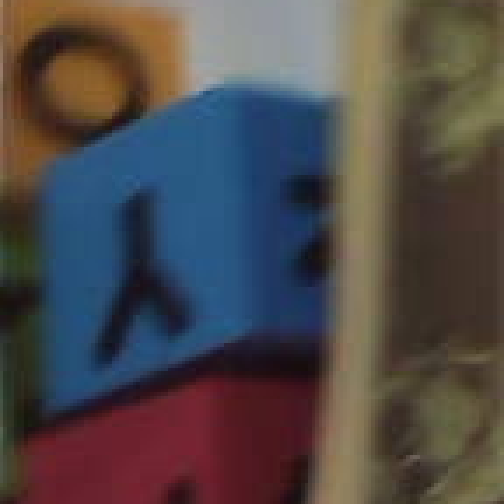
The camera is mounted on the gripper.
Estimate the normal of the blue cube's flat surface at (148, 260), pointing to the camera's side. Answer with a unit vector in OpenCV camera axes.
(-0.73, -0.11, -0.67)
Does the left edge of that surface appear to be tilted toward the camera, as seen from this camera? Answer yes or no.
no
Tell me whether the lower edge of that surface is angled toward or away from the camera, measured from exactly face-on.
toward
